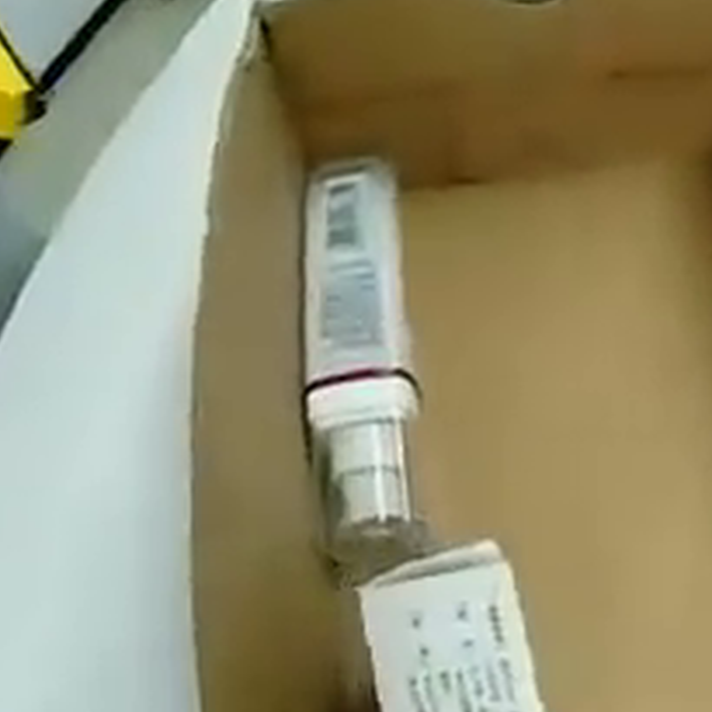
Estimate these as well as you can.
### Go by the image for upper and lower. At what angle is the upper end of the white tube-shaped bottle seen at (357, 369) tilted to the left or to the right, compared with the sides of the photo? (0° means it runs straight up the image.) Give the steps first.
Ends: upper (354, 162); lower (371, 577)
Result: Left by 2 degrees.

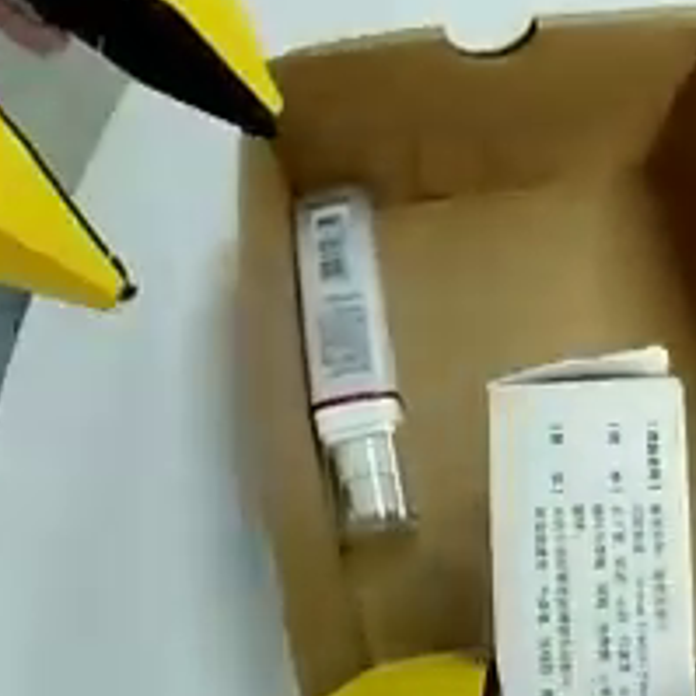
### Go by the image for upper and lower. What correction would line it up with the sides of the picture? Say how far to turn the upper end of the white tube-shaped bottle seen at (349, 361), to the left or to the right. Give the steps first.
Ends: upper (327, 191); lower (379, 530)
Result: Turn it right by 9 degrees.

